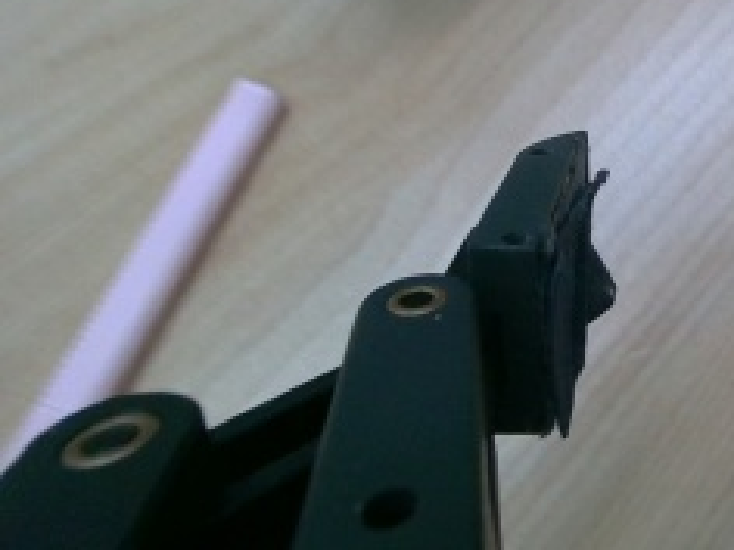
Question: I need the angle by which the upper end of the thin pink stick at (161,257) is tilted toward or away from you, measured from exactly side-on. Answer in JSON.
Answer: {"direction": "away", "degrees": 1}

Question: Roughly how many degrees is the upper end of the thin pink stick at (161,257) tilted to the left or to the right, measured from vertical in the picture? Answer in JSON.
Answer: {"direction": "right", "degrees": 31}

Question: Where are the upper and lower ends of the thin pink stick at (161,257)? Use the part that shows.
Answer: (264,86) and (30,468)

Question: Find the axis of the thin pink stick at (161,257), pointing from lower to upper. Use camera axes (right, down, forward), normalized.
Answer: [0.39, -0.92, 0.08]

